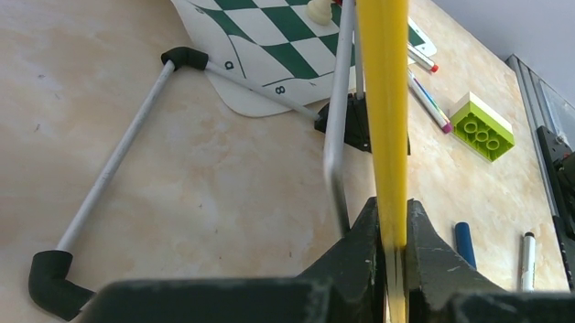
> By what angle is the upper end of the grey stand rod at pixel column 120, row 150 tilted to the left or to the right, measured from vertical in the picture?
to the right by 31 degrees
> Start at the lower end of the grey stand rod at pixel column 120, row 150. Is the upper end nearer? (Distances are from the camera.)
nope
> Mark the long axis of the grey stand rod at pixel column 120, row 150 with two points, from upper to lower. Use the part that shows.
column 173, row 62 and column 60, row 250
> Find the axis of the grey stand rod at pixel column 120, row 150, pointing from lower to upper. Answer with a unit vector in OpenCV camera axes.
[0.13, -0.73, 0.67]
